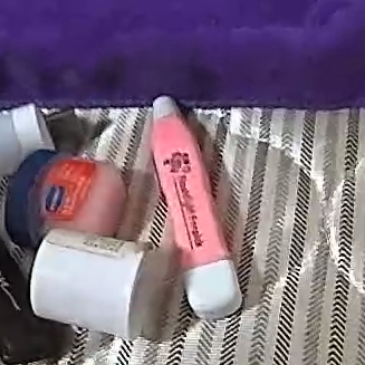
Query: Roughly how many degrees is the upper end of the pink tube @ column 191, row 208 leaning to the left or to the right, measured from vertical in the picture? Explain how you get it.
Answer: Ends: upper column 163, row 96; lower column 218, row 319
Result: 14 degrees left
